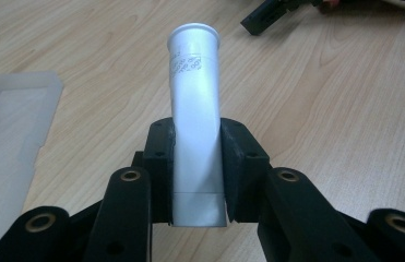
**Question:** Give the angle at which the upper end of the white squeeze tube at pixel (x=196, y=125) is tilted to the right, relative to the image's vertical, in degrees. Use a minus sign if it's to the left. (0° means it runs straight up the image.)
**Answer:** -2

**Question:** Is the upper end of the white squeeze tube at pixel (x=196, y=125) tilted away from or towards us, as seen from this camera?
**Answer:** away

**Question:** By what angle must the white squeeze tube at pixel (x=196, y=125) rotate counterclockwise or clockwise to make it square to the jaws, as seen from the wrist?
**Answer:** turn it 2° CW

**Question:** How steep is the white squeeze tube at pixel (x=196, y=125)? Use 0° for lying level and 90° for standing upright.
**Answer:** 18°

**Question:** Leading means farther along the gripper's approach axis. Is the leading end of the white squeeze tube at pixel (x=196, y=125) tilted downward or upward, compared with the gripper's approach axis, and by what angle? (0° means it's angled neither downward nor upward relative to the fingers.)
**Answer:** 57° up

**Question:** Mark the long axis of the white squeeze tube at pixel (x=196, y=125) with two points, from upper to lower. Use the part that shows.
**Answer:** (x=191, y=23) and (x=200, y=226)

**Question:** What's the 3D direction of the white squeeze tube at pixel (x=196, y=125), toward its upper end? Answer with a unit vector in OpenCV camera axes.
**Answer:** x=-0.05, y=-0.97, z=0.25

